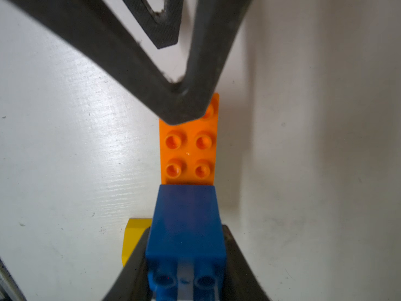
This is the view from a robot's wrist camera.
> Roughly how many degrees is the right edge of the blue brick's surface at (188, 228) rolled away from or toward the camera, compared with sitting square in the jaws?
0 degrees
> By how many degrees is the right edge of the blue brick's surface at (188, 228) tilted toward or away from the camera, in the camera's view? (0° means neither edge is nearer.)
2 degrees away
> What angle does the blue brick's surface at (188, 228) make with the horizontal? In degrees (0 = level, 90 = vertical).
86 degrees
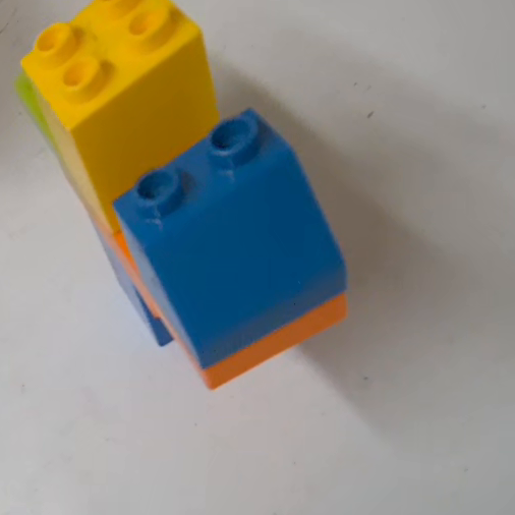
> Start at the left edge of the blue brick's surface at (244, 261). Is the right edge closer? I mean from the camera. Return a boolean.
False
